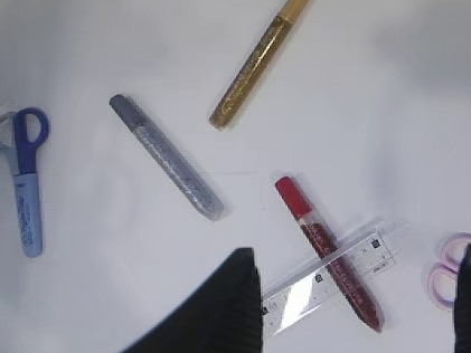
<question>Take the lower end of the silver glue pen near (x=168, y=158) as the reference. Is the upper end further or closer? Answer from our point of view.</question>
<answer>Further.</answer>
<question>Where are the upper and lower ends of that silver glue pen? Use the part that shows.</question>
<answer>(x=114, y=95) and (x=219, y=217)</answer>
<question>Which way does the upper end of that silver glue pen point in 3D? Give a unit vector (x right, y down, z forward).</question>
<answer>x=-0.62, y=-0.72, z=0.30</answer>
